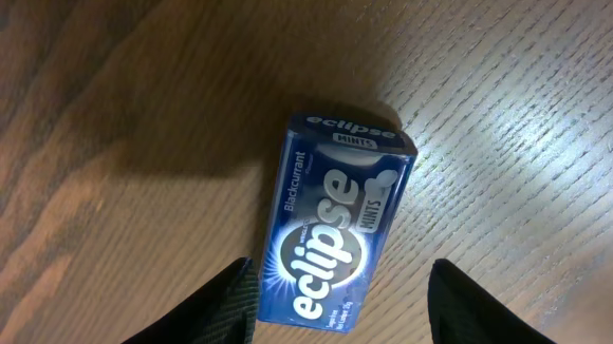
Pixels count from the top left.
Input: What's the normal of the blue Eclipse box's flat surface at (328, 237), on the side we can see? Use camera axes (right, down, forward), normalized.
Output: (-0.07, 0.45, -0.89)
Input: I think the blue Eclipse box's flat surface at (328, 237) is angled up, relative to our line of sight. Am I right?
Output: nope
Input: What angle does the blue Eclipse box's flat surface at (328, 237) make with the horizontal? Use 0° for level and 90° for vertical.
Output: 1°
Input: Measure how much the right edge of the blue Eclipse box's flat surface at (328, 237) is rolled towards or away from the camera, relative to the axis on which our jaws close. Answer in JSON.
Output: {"direction": "away", "degrees": 1}
